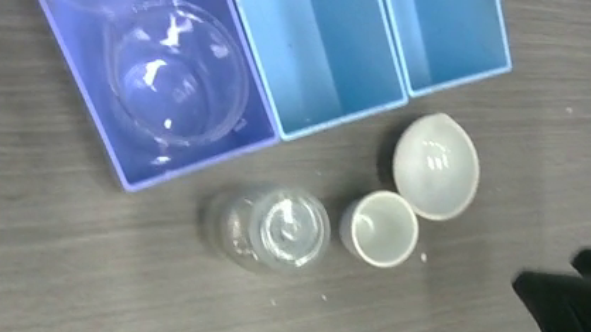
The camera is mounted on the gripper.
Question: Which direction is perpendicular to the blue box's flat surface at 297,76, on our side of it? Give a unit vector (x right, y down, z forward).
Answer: (0.33, -0.09, -0.94)

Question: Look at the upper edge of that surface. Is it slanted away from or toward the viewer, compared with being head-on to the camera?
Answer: Away

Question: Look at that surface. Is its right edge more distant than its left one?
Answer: Yes

